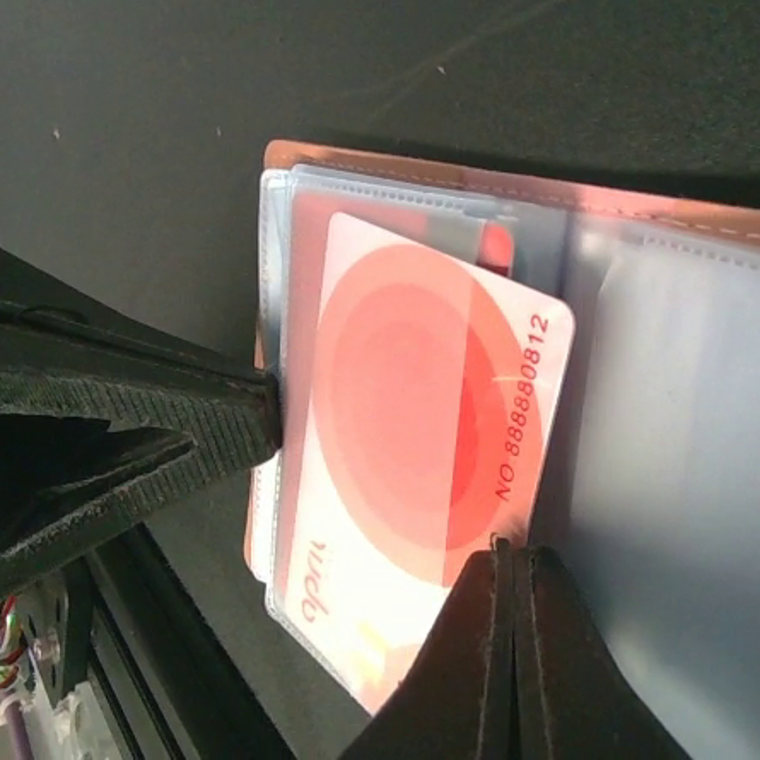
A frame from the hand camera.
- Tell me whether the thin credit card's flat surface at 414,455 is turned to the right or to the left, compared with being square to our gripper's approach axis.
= to the left
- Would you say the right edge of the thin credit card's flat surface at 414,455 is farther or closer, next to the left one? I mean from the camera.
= closer
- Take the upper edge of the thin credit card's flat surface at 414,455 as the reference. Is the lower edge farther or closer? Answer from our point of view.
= farther
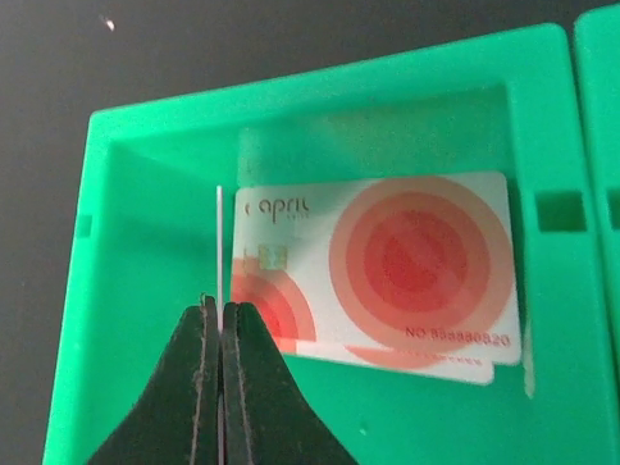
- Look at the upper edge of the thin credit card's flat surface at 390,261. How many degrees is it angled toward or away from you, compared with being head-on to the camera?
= 4° away from me
